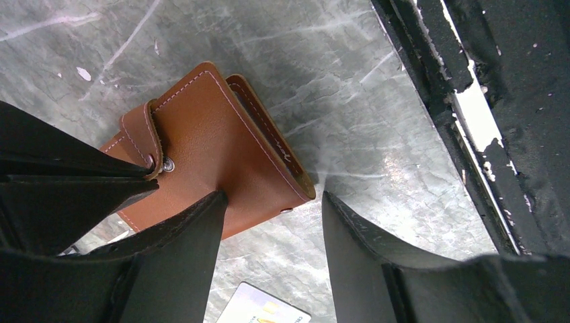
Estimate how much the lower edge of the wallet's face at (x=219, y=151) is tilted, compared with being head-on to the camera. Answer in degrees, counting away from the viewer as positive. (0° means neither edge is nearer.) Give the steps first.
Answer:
Normal (right, down, forward): [-0.13, 0.46, -0.88]
Result: 27
